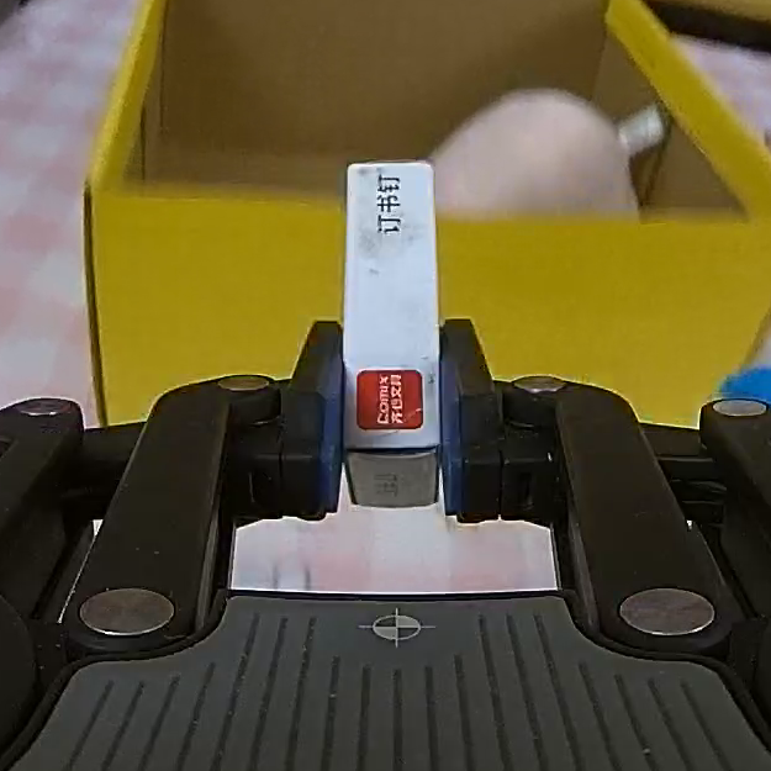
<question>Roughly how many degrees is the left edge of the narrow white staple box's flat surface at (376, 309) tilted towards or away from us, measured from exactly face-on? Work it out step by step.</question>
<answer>Normal (right, down, forward): x=-0.03, y=-0.52, z=-0.85
Result: away by 2 deg</answer>
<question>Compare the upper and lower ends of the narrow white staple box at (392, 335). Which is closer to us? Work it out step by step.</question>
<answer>Ends: upper (392, 160); lower (392, 510)
Axis, lower to upper (right, down, forward): x=0.01, y=-0.85, z=0.52
Result: lower</answer>
